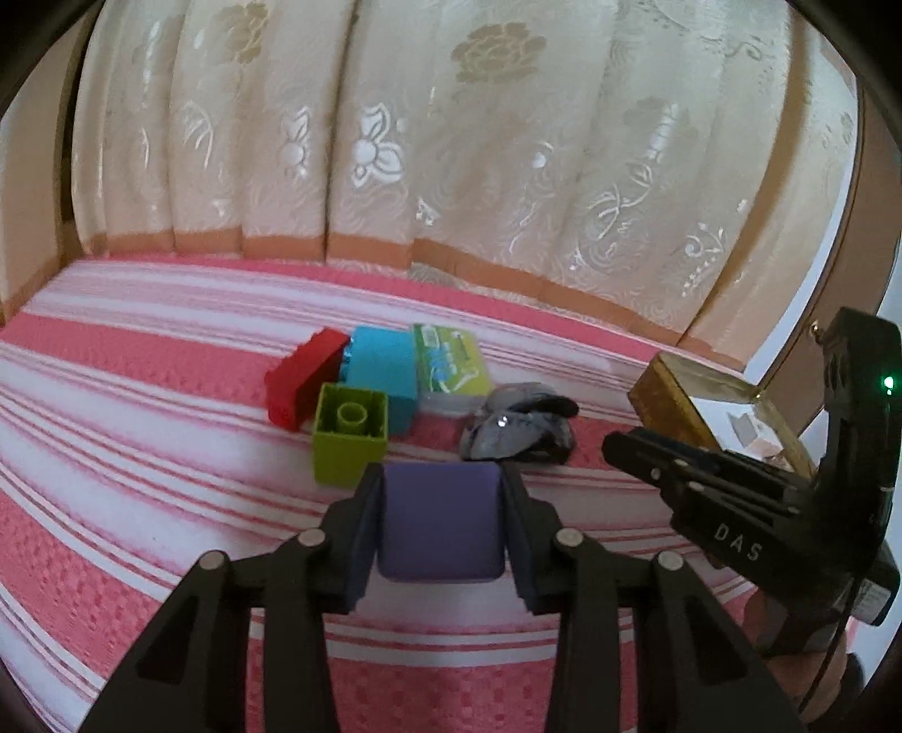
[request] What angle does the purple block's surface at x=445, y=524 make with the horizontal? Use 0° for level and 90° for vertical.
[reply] 29°.
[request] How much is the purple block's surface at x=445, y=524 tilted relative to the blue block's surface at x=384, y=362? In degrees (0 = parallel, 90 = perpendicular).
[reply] 28°.
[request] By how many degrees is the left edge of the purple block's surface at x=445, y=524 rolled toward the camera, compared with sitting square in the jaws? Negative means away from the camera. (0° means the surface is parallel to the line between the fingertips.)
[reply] -2
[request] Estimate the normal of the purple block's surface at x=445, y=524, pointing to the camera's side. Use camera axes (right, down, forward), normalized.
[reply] x=0.01, y=-0.46, z=-0.89
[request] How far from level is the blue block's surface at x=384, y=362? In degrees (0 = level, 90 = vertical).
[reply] 1°.
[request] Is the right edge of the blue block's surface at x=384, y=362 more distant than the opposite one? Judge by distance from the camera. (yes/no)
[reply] Yes.
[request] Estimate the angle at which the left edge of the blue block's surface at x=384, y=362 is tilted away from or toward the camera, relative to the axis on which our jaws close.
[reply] 13° toward.
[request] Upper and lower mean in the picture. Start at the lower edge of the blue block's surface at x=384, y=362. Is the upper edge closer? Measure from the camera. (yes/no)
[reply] No.
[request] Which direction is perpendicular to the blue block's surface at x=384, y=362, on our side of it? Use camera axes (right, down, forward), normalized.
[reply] x=0.26, y=-0.76, z=-0.59
